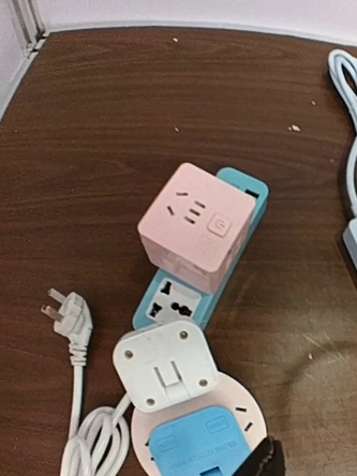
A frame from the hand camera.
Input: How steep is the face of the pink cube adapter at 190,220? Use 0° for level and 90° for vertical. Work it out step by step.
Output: Normal (right, down, forward): x=-0.07, y=-0.39, z=-0.92
Up: x=-0.13, y=-0.40, z=-0.91
Result: 3°.
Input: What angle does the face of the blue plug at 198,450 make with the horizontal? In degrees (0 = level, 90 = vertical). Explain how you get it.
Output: Normal (right, down, forward): x=-0.09, y=-0.34, z=-0.94
Up: x=-0.13, y=-0.40, z=-0.91
Result: 4°.
